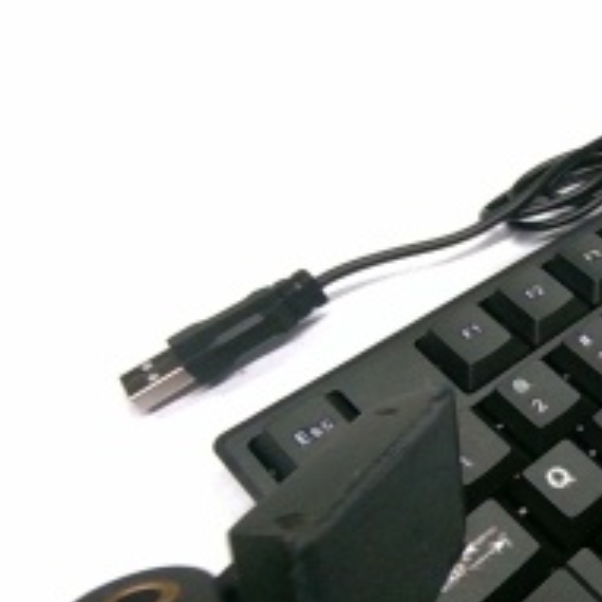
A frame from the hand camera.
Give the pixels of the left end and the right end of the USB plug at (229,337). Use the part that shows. (129,398) and (318,283)
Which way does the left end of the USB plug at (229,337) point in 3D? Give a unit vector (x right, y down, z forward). x=-0.81, y=0.57, z=-0.12
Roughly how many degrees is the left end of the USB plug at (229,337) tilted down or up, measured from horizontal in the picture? down by 31 deg
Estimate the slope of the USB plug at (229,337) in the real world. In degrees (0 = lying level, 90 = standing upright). 8 deg
